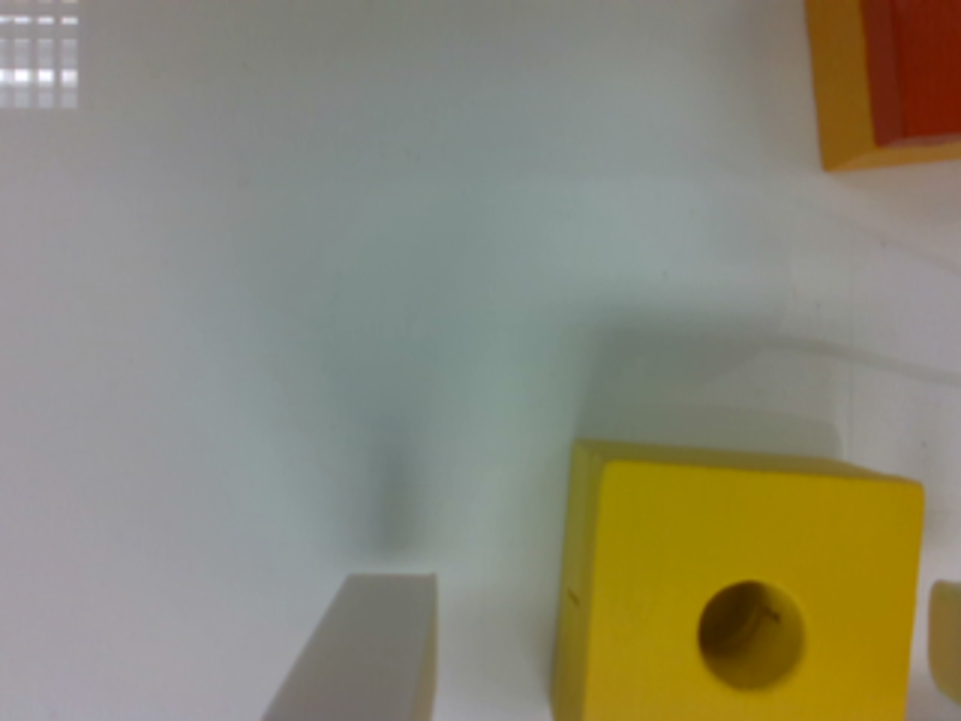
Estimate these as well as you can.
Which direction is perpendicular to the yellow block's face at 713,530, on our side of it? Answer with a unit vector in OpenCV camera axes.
[0.03, 0.02, -1.00]
